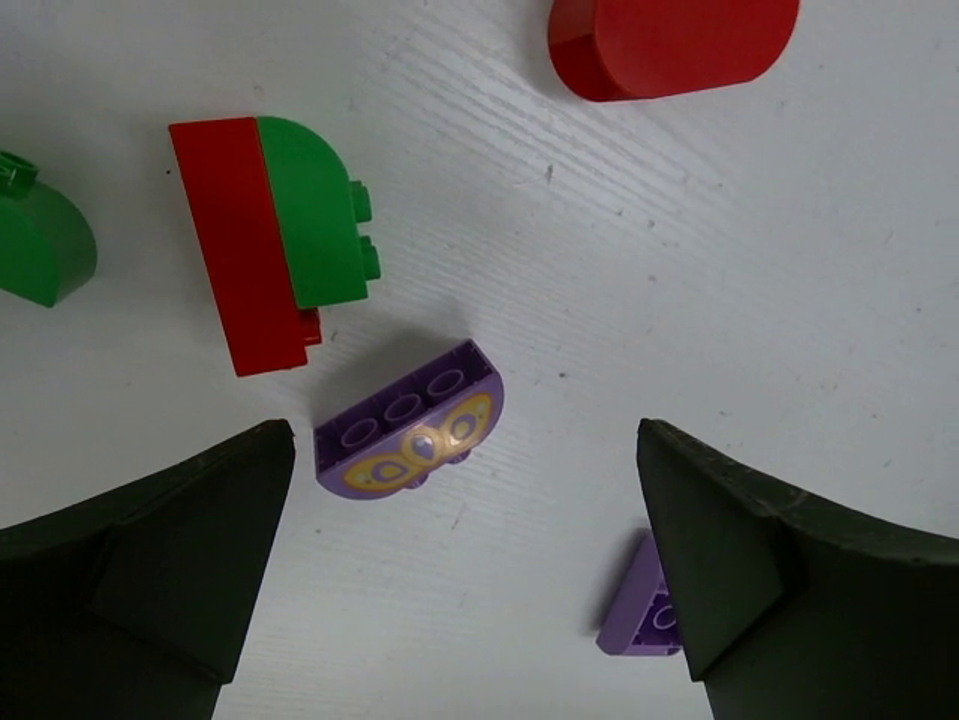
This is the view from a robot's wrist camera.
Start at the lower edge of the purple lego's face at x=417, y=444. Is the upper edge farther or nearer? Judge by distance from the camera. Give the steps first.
Normal (right, down, forward): x=0.27, y=0.37, z=-0.89
Result: nearer
